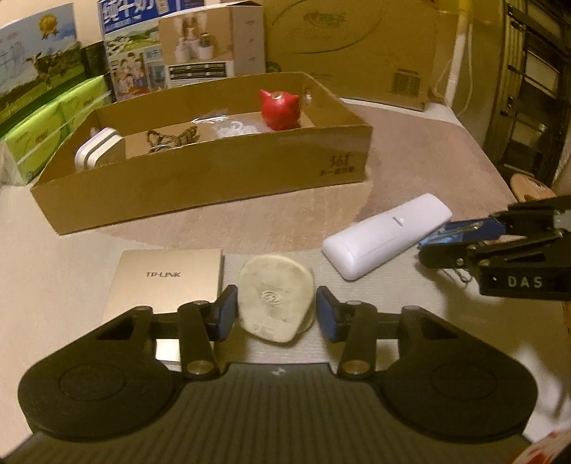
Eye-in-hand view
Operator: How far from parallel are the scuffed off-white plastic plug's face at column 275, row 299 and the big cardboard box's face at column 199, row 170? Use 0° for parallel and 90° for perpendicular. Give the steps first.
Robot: Normal (right, down, forward): x=-0.17, y=-0.09, z=-0.98
Other normal: x=0.26, y=0.73, z=-0.63
Result: 59°
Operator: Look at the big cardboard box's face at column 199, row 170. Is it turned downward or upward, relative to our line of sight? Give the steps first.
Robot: Normal (right, down, forward): x=0.26, y=0.73, z=-0.63
Result: down
